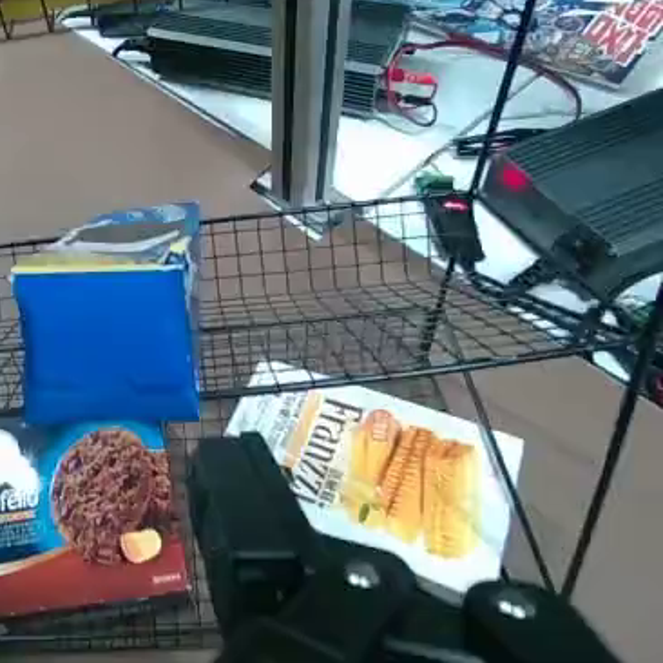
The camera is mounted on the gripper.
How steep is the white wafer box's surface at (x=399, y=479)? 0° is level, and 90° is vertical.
5°
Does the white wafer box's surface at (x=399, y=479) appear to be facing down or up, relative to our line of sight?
up
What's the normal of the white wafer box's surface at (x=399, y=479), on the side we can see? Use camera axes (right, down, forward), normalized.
[0.01, -0.59, -0.81]
